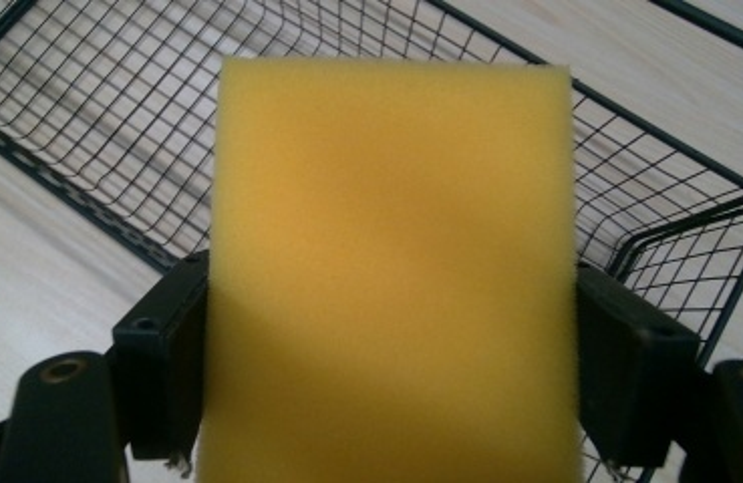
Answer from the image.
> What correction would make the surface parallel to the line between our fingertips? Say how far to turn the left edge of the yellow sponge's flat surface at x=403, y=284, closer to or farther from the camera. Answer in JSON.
{"turn": "farther", "degrees": 1}
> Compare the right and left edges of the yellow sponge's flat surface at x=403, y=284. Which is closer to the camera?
left
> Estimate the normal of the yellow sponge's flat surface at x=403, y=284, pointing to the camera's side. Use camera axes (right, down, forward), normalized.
x=0.10, y=-0.05, z=-0.99
